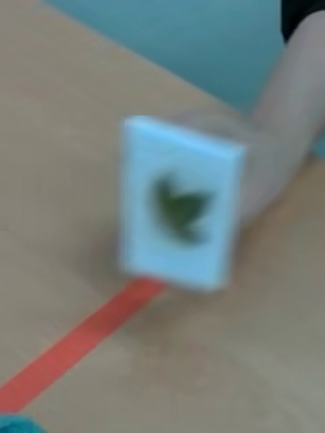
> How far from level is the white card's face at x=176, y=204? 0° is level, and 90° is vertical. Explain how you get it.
Normal (right, down, forward): x=-0.26, y=0.37, z=-0.89
Up: x=0.10, y=-0.78, z=-0.61
Result: 77°
